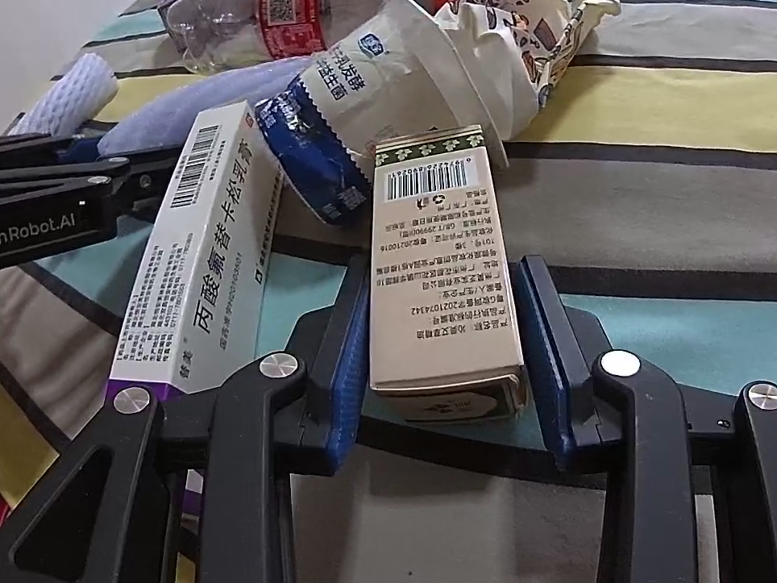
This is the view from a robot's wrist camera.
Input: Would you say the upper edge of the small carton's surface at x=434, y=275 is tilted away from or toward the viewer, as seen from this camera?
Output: away
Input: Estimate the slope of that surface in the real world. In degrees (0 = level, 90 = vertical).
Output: 1°
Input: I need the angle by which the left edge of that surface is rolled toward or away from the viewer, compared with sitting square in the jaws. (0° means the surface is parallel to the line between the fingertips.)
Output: 11° away
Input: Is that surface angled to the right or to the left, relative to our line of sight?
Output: left
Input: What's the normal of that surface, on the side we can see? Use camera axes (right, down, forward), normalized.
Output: (-0.27, -0.48, -0.83)
